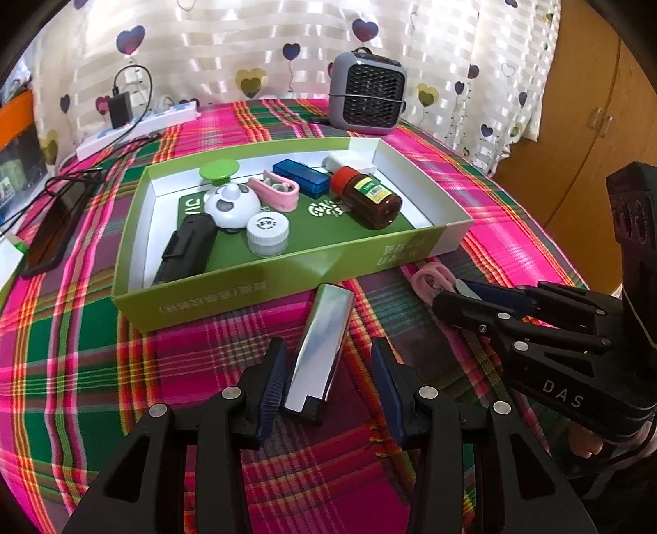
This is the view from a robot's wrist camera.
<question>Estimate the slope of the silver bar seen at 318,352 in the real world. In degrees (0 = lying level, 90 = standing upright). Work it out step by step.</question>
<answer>Ends: upper 336,285; lower 300,417
Axis, lower to upper (right, down, forward): x=0.22, y=-0.70, z=0.68
Up: x=0.14, y=-0.65, z=-0.75
Result: 2 degrees</answer>
